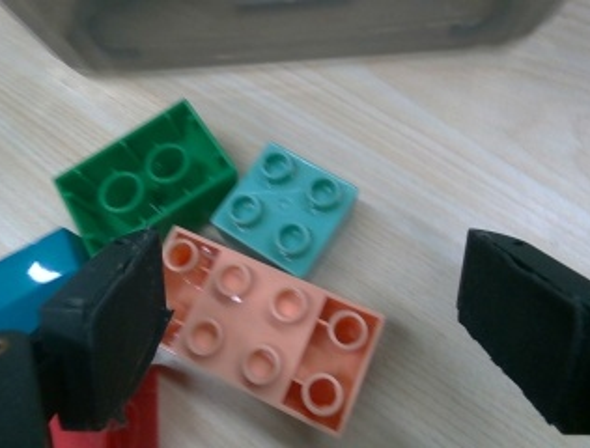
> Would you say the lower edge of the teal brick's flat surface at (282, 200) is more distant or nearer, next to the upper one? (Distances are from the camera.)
Nearer.
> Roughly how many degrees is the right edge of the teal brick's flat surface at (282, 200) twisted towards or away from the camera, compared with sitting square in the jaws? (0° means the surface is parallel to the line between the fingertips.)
3 degrees towards the camera.
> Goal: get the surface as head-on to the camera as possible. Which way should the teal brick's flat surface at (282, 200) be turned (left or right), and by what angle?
Turn it 2 degrees right.
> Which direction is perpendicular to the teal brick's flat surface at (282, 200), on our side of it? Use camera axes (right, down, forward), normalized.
x=-0.01, y=-0.32, z=-0.95
